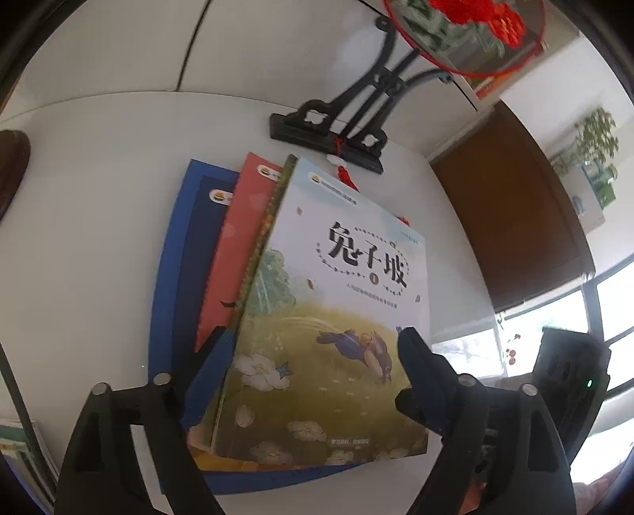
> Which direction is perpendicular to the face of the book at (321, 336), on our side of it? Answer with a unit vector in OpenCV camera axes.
[0.51, -0.41, -0.76]
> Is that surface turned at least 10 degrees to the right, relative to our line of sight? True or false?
true
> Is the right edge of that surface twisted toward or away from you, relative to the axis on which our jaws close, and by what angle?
away by 29 degrees
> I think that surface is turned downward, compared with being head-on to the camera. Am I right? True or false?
false
